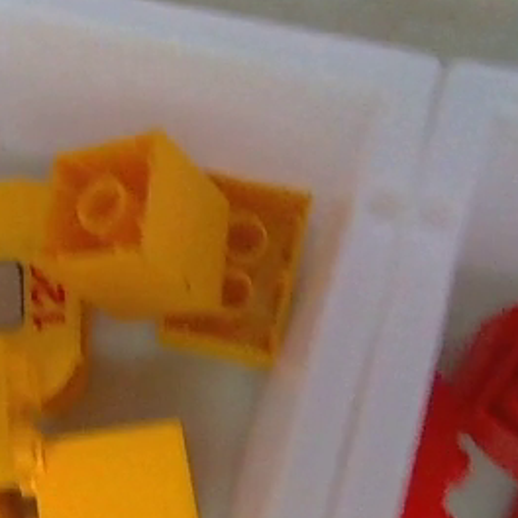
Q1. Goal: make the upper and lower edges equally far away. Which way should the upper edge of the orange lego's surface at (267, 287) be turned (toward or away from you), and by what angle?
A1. Turn it toward me by 13 degrees

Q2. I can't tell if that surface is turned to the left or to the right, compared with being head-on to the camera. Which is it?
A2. Right

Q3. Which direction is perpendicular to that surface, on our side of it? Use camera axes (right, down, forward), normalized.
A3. x=0.15, y=-0.26, z=-0.95

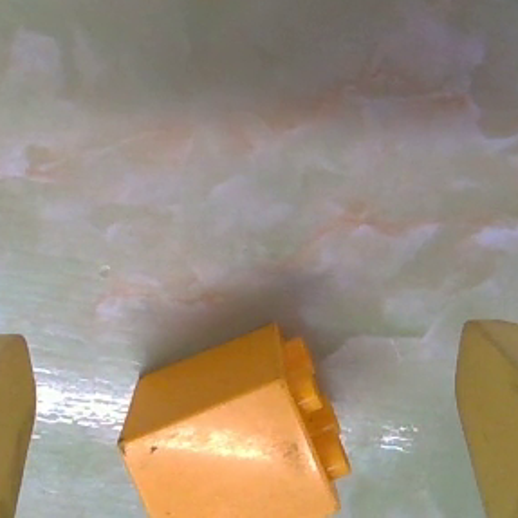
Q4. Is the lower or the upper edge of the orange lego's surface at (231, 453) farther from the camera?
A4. Lower

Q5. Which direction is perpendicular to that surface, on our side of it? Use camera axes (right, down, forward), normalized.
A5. x=0.01, y=0.29, z=-0.96

